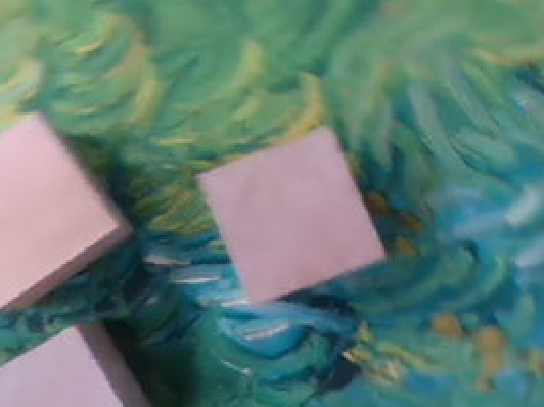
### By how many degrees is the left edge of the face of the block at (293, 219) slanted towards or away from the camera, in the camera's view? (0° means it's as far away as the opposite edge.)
towards by 3 deg

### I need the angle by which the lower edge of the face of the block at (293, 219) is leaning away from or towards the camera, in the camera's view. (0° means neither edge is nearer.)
towards by 4 deg

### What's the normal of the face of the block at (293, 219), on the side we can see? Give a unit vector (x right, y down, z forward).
x=0.03, y=-0.08, z=-1.00

